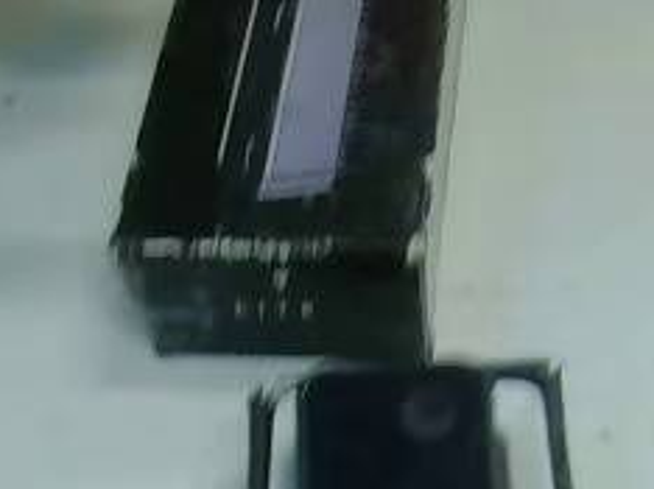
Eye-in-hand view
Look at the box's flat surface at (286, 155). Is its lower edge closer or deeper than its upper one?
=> closer
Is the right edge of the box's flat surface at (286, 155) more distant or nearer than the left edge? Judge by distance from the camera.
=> nearer
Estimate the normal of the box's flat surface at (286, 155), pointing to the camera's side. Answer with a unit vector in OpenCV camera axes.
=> x=-0.13, y=-0.72, z=-0.68
